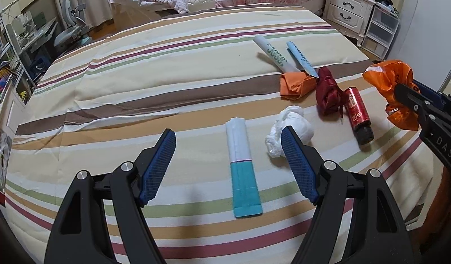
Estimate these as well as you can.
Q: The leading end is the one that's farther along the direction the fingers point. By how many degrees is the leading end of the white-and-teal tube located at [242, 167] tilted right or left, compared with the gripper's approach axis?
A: 7° left
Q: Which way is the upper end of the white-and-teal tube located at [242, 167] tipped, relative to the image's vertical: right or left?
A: left
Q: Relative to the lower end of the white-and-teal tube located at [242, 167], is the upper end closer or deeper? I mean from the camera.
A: deeper
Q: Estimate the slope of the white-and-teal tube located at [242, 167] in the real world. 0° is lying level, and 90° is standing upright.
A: 3°
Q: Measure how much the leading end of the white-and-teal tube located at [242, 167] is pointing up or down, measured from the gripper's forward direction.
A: 34° up
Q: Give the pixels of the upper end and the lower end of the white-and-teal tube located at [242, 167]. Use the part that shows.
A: [234, 117] and [249, 217]
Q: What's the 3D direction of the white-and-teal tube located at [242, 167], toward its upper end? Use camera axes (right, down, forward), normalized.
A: (-0.10, -0.89, 0.43)
